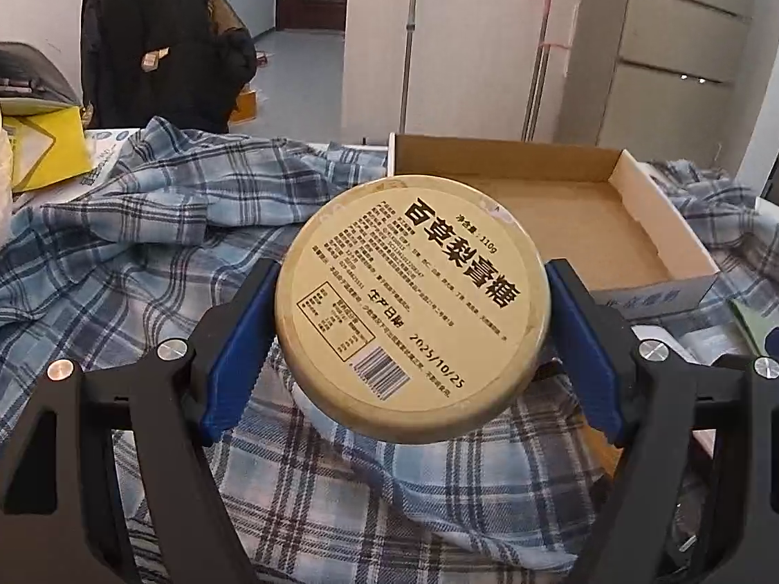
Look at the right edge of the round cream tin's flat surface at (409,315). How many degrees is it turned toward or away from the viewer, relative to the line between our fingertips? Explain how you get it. Normal (right, down, forward): [-0.04, -0.29, -0.96]
Line between the fingertips: [1.00, 0.01, -0.04]
Result: 1° toward the viewer
